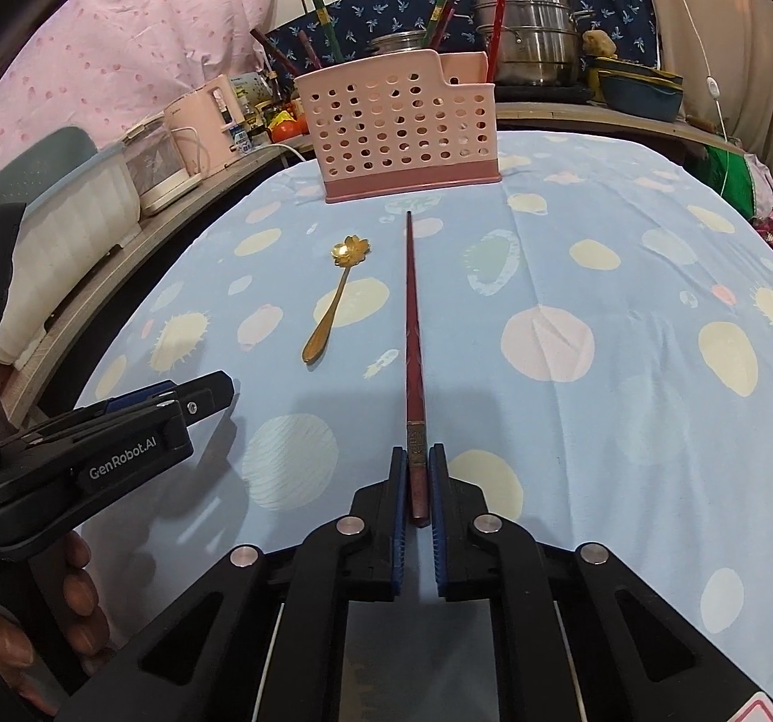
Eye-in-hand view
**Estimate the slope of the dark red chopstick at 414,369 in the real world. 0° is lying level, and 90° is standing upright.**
1°

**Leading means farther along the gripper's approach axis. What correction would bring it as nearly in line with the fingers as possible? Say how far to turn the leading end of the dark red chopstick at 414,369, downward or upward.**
Turn it 34° downward

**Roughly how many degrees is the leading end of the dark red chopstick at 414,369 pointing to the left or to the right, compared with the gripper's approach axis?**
3° to the left

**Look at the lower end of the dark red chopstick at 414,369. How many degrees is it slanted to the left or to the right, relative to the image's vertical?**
2° to the right

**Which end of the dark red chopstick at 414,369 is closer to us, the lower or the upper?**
The lower end

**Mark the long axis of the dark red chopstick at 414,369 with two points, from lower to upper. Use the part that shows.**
420,527 and 408,211

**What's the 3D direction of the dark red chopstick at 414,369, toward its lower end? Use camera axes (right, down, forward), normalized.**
(-0.02, 0.73, -0.69)

